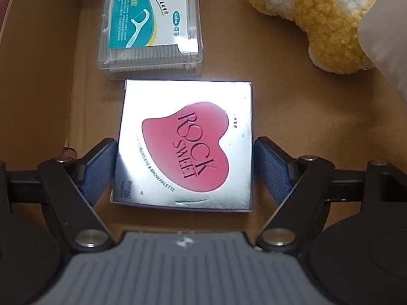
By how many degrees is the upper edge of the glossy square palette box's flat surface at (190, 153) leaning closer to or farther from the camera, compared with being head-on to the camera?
8° farther
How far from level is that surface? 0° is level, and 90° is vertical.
4°
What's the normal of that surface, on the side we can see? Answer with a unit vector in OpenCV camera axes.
[0.05, -0.14, -0.99]
